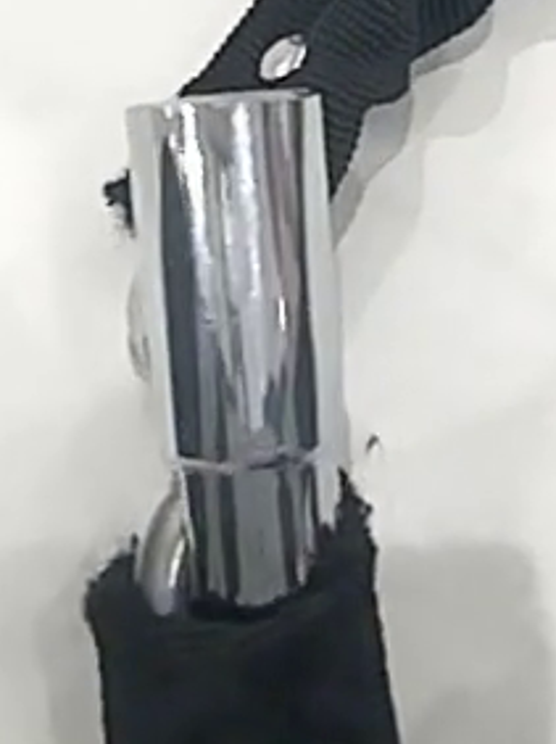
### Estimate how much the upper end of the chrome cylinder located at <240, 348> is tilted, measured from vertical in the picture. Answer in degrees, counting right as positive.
-4

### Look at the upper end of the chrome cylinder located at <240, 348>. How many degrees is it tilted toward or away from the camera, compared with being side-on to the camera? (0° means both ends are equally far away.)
4 deg toward the camera

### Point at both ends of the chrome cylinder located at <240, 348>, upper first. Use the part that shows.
<221, 92> and <260, 607>

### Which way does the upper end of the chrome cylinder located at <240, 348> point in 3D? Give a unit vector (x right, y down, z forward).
(-0.08, -0.99, -0.08)

